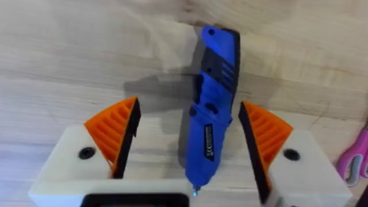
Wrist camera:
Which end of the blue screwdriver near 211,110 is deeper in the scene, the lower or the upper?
lower
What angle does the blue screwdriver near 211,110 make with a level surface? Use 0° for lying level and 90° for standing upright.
3 degrees
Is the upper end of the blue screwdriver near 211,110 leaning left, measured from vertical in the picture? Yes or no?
no
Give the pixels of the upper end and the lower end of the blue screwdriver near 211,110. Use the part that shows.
224,27 and 197,196
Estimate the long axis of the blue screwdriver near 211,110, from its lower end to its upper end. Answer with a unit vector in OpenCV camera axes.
x=0.13, y=-0.97, z=-0.22
